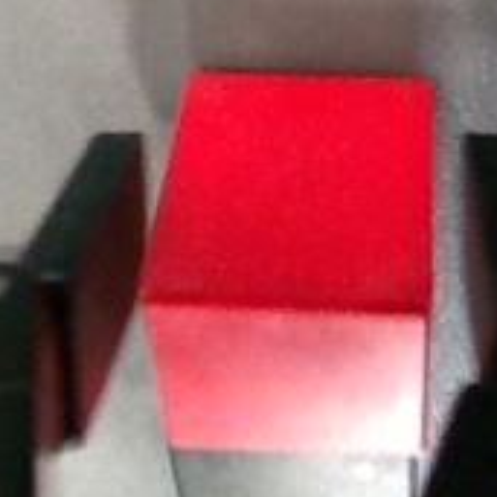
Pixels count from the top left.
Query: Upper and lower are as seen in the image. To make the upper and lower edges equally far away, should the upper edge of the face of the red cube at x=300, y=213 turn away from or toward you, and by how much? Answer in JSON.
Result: {"turn": "toward", "degrees": 36}
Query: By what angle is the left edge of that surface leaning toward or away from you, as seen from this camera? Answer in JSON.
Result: {"direction": "away", "degrees": 1}
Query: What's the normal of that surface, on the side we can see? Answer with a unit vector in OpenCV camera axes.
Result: (-0.05, -0.57, -0.82)
